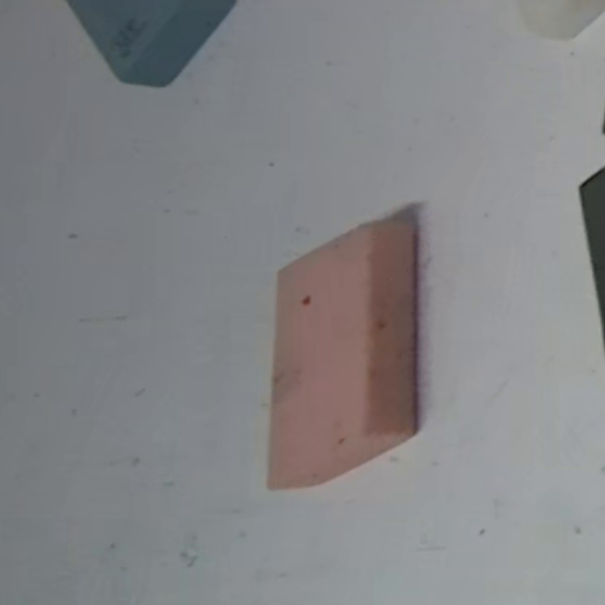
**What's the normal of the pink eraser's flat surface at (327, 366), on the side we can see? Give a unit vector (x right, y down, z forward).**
x=-0.83, y=-0.11, z=-0.54

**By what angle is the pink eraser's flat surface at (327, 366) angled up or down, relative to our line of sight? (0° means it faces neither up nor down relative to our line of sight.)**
Up by 8 degrees

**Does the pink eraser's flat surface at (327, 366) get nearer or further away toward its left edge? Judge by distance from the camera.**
Further away

